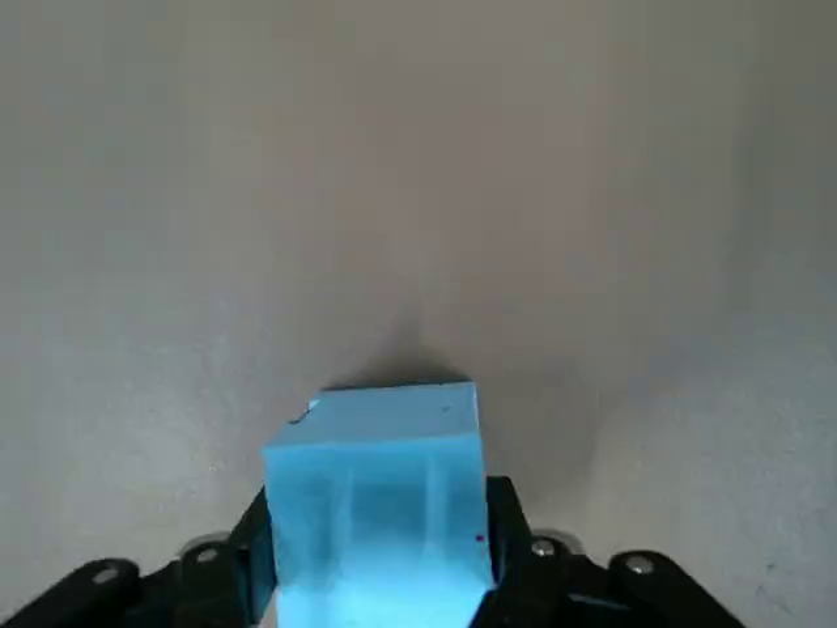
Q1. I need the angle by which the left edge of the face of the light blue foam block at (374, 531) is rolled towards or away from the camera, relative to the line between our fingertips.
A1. away by 3°

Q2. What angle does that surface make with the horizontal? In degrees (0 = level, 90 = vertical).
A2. 3°

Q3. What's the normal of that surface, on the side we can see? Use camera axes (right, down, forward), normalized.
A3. x=-0.05, y=0.02, z=-1.00

